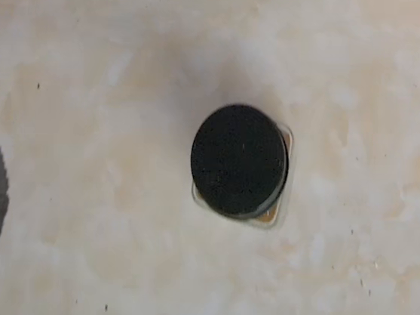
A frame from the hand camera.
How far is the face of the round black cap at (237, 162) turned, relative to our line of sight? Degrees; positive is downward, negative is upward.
-4
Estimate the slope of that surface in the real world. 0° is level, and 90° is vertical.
2 degrees
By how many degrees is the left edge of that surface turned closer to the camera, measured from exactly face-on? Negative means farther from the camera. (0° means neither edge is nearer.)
-5
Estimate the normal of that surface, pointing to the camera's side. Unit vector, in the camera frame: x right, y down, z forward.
[-0.14, -0.07, -0.99]
